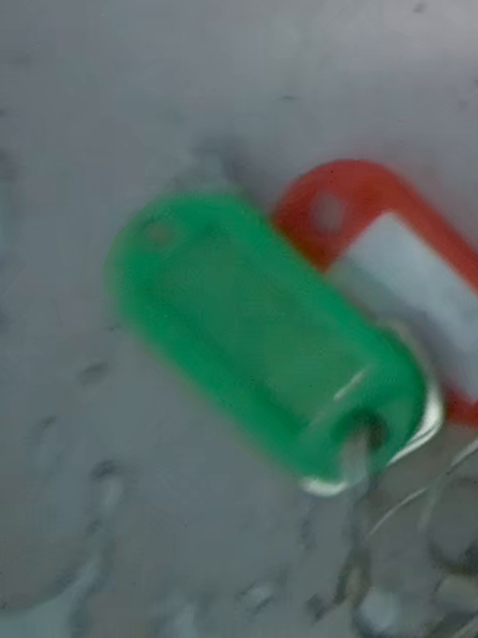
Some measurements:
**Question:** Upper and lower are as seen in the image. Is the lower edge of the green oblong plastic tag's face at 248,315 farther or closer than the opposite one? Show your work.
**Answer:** Normal (right, down, forward): (-0.52, 0.18, -0.83)
Result: farther

